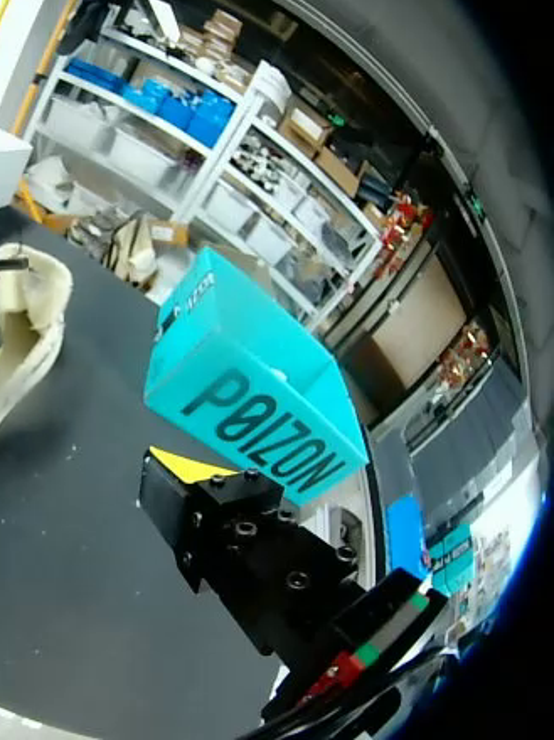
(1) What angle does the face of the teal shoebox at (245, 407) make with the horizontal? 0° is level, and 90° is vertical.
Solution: 90°
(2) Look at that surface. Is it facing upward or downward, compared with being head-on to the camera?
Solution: downward
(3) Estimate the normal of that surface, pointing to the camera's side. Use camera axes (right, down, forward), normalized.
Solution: (0.16, 0.59, -0.79)
